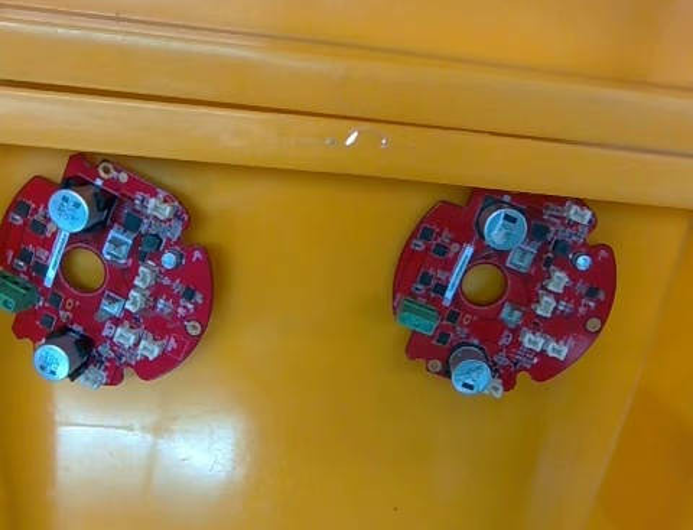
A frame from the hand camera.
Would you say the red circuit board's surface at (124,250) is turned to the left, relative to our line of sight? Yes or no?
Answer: yes
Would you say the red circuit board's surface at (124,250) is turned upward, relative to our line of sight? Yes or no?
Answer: no
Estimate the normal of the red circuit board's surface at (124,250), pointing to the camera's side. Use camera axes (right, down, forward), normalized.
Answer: [-0.11, 0.23, -0.97]
